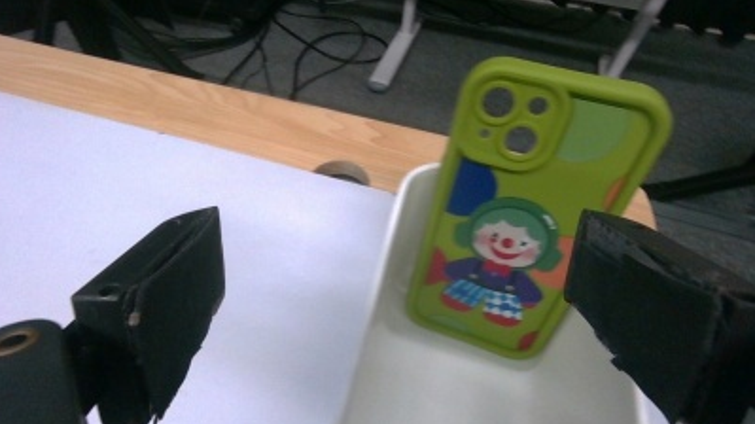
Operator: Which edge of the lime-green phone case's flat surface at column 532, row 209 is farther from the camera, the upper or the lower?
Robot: The lower edge.
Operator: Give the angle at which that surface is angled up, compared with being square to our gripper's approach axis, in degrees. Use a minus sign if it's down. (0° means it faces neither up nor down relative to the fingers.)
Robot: -16
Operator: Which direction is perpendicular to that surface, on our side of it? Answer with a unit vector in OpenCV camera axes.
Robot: x=-0.27, y=0.52, z=-0.81
